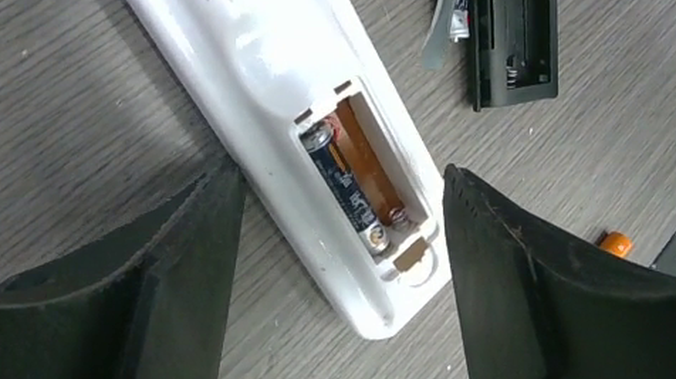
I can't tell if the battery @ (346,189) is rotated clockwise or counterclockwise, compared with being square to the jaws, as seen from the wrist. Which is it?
CCW
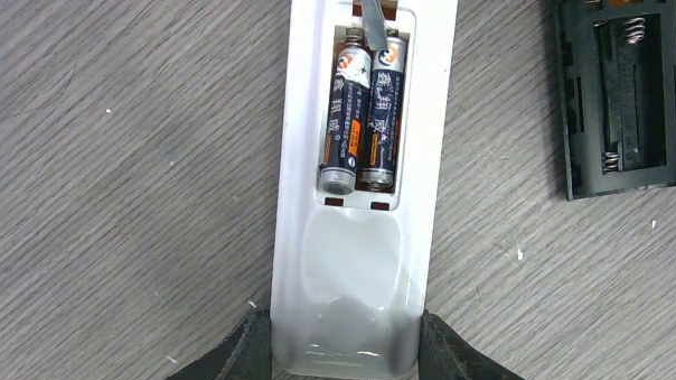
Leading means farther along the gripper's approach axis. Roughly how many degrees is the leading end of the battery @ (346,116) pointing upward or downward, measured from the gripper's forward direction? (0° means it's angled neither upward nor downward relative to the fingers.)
up by 39 deg
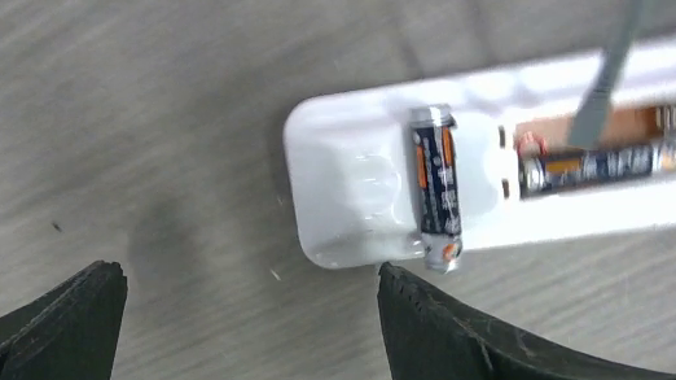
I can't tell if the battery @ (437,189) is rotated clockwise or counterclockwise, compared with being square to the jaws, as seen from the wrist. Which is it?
CCW
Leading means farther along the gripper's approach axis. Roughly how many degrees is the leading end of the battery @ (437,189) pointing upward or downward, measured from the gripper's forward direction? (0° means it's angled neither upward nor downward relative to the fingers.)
up by 50 deg
